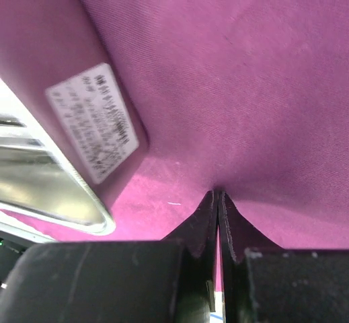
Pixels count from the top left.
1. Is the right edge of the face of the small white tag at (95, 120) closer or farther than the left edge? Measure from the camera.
farther
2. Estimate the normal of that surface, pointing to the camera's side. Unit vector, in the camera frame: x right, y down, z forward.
x=0.88, y=0.07, z=-0.46
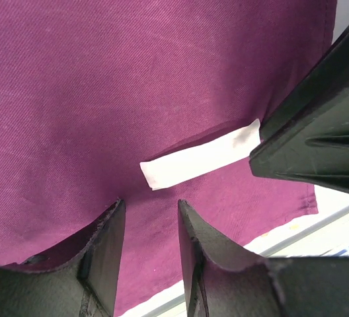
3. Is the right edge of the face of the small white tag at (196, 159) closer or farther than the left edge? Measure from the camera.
farther
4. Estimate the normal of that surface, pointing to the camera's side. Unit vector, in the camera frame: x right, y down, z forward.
x=0.32, y=0.53, z=-0.79
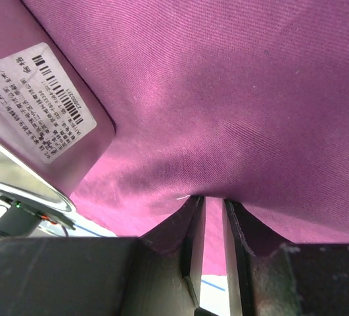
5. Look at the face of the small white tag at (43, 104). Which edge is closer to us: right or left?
the left edge
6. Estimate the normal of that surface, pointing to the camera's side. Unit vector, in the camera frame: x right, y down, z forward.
x=0.77, y=0.12, z=-0.63
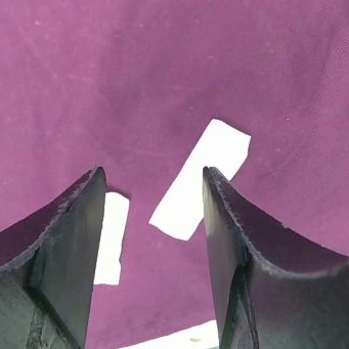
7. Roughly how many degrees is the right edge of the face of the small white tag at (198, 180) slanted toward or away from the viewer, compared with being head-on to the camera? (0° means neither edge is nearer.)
8 degrees toward the viewer
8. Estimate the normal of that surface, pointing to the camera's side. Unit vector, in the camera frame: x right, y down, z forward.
x=-0.17, y=0.53, z=-0.83
